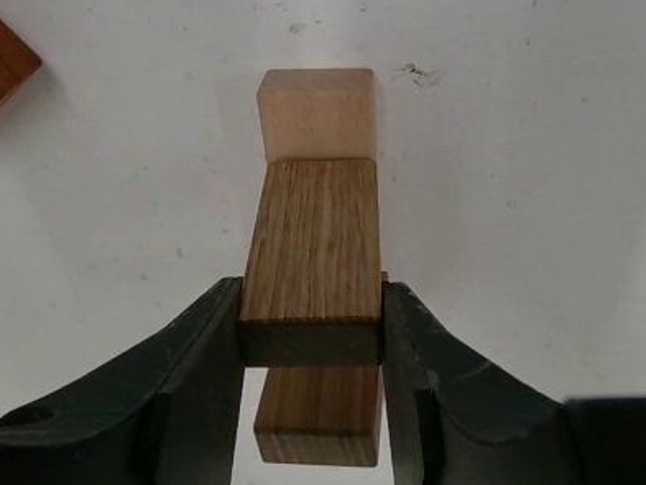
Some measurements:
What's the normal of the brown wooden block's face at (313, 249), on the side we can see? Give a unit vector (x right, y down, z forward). (-0.06, -0.76, -0.64)
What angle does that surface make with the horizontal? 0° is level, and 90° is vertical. 89 deg
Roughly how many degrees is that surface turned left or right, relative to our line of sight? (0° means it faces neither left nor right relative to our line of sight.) 6 deg left
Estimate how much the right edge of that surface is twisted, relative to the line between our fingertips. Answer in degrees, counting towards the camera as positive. 2
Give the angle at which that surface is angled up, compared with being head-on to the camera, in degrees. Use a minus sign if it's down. 49
